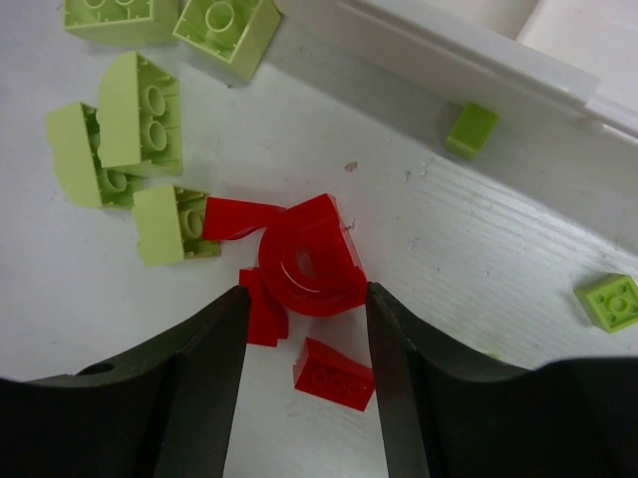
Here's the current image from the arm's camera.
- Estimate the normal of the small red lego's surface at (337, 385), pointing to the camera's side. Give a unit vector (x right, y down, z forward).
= [0.12, 0.11, -0.99]
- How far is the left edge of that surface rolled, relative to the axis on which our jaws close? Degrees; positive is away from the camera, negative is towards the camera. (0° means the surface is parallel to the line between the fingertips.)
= -8
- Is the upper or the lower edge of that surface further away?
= Lower
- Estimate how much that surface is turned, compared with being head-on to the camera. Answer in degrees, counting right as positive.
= 11
